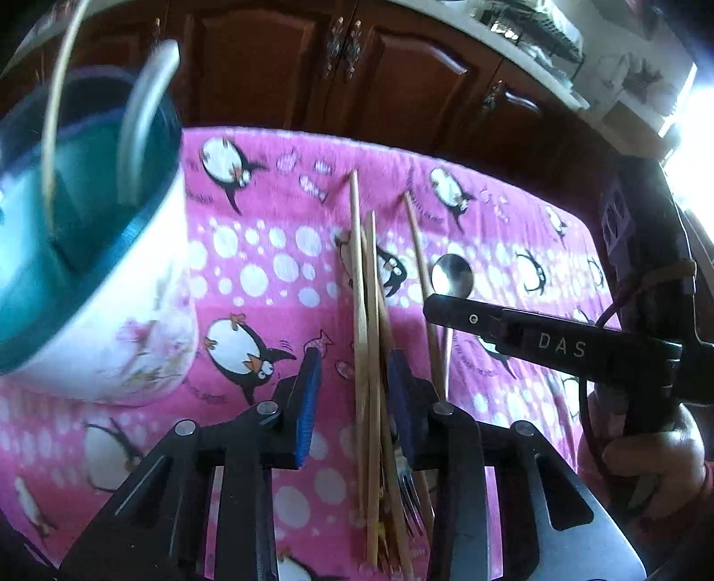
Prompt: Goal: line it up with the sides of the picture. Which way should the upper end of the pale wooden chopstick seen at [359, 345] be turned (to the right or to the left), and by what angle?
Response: turn it right by 1°

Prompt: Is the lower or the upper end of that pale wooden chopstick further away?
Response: upper

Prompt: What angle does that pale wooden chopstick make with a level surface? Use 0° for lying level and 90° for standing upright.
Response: 8°

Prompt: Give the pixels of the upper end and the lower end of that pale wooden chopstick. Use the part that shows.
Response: [354, 170] and [363, 518]

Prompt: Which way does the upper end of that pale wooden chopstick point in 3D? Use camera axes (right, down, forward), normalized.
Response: [-0.02, -0.91, 0.42]

